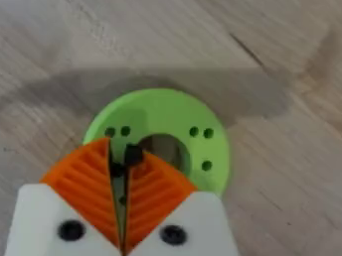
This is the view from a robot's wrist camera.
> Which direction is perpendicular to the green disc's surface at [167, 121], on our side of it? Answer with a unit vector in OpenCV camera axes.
[0.19, 0.08, -0.98]
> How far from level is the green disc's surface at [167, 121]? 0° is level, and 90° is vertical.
1°
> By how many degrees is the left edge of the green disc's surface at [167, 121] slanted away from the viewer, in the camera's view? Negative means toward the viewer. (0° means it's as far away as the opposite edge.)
-11
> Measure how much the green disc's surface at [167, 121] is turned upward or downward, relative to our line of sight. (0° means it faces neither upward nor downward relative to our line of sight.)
4° down
